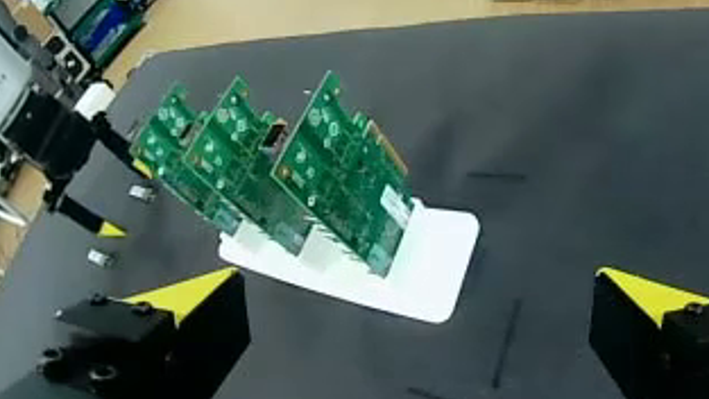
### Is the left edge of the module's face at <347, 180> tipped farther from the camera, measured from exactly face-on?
No

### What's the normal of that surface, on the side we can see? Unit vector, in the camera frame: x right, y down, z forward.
[0.75, 0.17, -0.64]

